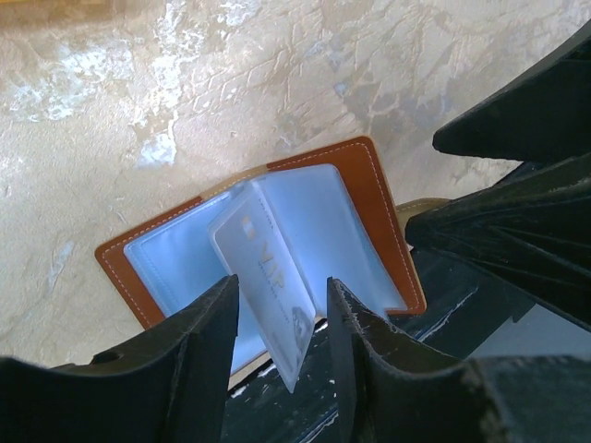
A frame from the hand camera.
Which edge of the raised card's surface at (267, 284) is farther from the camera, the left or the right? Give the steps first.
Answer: Normal (right, down, forward): [0.87, -0.23, -0.43]
Result: right
